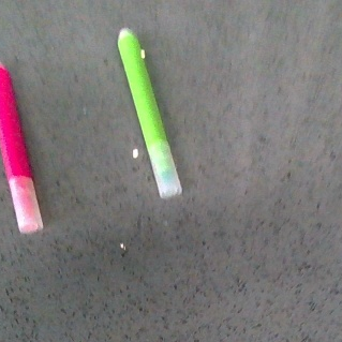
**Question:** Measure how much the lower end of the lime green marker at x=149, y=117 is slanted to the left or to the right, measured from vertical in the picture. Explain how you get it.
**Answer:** Ends: lower x=173, y=196; upper x=122, y=28
Result: Right by 17 degrees.

